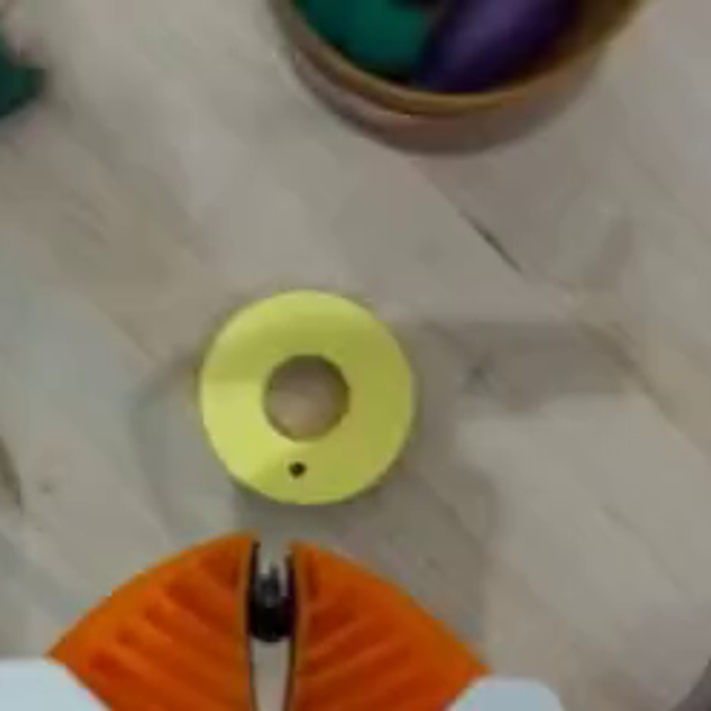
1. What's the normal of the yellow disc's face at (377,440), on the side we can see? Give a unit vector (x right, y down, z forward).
[0.11, 0.02, -0.99]
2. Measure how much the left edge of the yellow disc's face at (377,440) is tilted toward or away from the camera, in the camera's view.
8 deg toward
